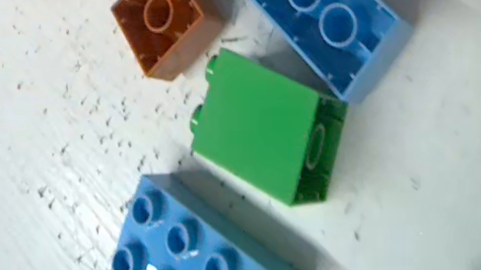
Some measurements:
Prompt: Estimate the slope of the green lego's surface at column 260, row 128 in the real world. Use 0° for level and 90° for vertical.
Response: 1°

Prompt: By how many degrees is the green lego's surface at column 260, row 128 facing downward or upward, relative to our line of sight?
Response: 2° upward

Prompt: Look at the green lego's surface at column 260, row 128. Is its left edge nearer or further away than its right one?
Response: Further away

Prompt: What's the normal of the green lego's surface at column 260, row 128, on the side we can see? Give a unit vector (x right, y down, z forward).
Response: x=-0.44, y=-0.03, z=-0.90

